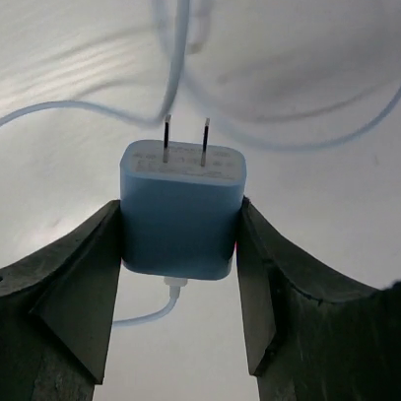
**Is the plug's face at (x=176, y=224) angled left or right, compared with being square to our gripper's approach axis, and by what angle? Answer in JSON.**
{"direction": "left", "degrees": 2}

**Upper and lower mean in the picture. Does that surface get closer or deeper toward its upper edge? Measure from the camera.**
Closer.

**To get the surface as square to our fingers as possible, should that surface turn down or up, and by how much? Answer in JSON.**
{"turn": "down", "degrees": 25}

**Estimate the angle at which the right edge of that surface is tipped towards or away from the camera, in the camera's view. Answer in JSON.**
{"direction": "towards", "degrees": 5}

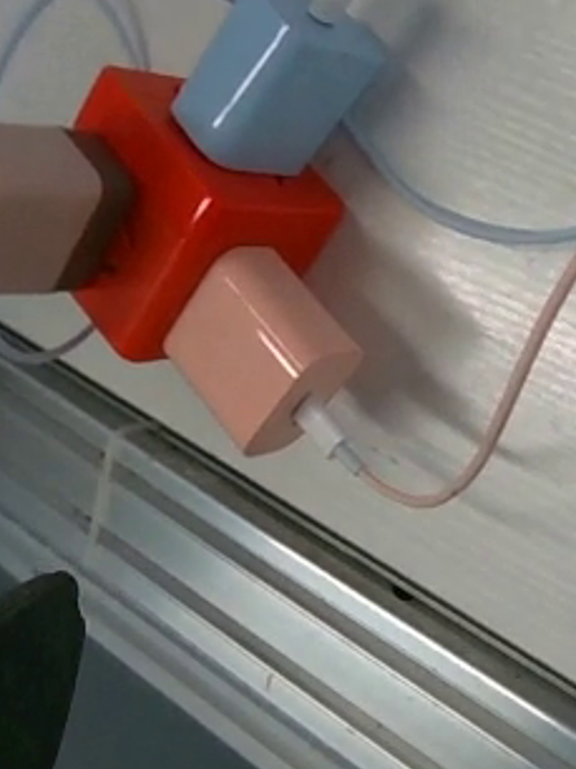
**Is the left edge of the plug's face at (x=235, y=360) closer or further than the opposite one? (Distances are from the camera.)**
Further.

